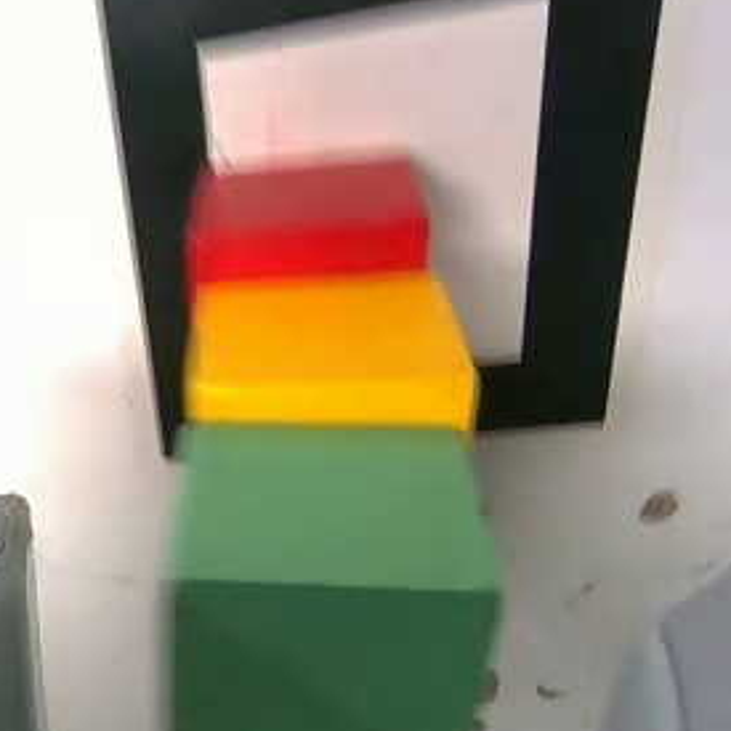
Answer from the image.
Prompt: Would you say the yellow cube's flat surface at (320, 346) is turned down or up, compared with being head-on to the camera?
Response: up

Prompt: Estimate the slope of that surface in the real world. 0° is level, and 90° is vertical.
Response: 88°

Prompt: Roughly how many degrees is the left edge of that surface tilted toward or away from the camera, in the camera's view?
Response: 3° toward

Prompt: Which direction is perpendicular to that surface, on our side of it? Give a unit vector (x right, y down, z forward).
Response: [0.04, -0.89, -0.45]

